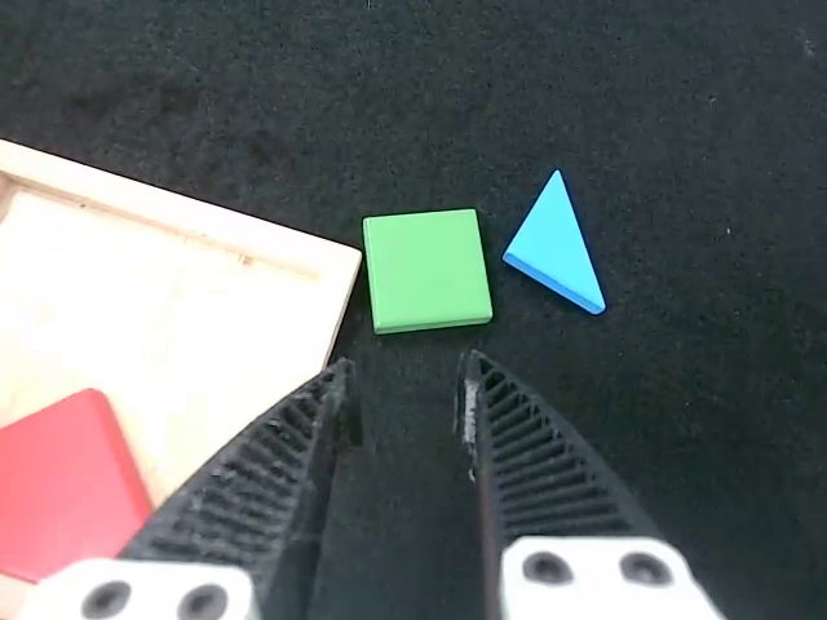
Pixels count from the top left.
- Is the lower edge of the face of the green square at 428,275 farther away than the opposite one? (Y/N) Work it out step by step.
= Normal (right, down, forward): x=0.06, y=-0.27, z=-0.96
Result: N
